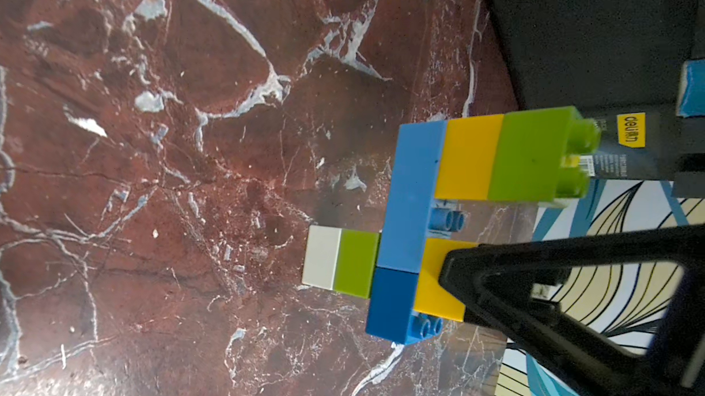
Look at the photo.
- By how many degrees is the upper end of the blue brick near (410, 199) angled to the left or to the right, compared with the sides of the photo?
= Right by 10 degrees
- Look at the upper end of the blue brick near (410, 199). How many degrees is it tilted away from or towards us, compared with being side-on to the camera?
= Away by 5 degrees
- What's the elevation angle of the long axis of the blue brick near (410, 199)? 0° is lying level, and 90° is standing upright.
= 1 degree
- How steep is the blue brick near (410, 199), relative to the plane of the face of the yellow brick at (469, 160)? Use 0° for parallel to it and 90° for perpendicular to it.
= 4 degrees
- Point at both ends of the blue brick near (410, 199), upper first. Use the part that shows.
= (423, 121) and (397, 272)
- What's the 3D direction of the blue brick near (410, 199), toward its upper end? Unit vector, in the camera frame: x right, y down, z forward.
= x=0.11, y=-0.99, z=0.09
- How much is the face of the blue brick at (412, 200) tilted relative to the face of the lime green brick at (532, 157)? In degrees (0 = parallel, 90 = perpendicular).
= 4 degrees
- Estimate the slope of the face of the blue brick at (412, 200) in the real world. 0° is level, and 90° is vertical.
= 76 degrees
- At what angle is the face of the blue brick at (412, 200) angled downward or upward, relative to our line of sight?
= Up by 6 degrees
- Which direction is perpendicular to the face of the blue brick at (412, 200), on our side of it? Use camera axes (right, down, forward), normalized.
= x=-0.23, y=-0.11, z=-0.97
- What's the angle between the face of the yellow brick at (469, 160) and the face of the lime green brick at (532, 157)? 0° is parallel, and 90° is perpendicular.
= 6 degrees
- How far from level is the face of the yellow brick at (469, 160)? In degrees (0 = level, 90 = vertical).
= 70 degrees
